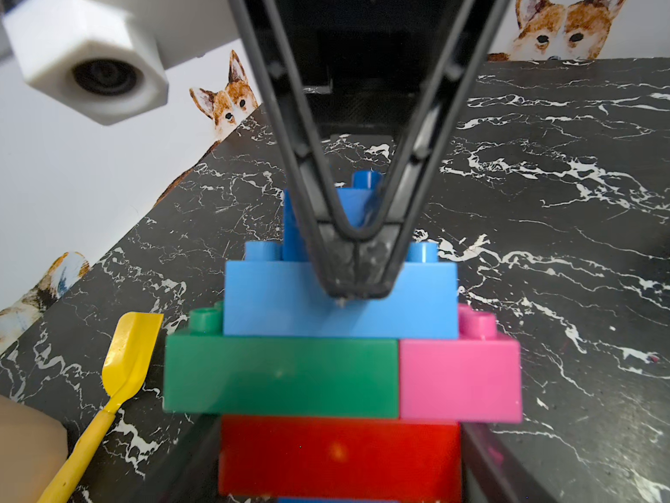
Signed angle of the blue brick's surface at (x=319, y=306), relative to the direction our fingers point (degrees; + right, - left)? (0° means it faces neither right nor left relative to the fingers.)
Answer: -5
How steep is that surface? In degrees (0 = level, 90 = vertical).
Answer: 31°.
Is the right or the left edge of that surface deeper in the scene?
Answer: The left edge.
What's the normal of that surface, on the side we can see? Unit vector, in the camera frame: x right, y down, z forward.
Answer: (-0.09, -0.12, -0.99)
